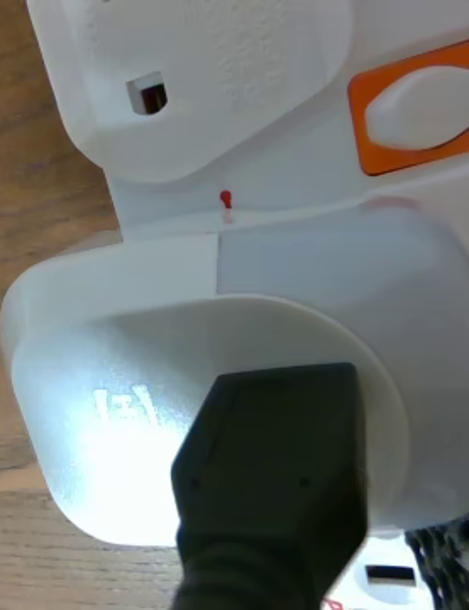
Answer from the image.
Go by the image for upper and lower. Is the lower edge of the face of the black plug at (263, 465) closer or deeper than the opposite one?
closer

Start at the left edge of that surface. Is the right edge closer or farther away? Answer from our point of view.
closer

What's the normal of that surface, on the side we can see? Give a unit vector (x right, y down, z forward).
x=-0.17, y=-0.95, z=-0.26

